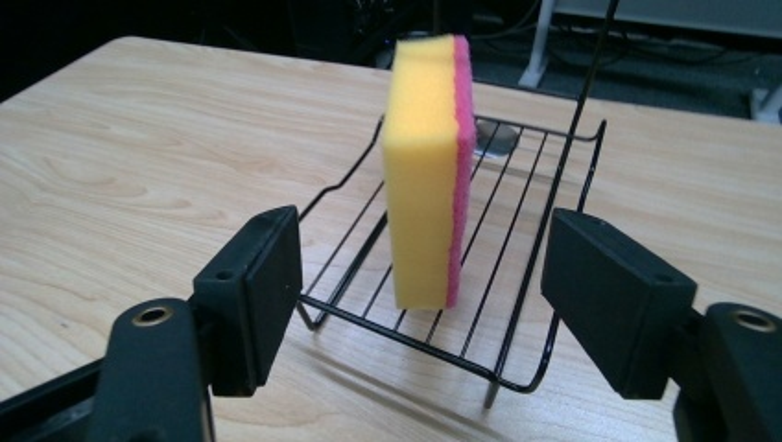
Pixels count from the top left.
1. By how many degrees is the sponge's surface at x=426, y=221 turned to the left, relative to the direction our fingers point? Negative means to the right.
4
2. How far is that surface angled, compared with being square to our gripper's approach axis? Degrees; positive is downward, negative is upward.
31
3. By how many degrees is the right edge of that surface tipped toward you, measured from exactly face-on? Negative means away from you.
0
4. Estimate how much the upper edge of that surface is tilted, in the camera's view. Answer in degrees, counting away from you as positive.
-49
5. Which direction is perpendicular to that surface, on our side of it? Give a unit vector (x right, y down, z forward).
(-0.06, 0.75, -0.66)
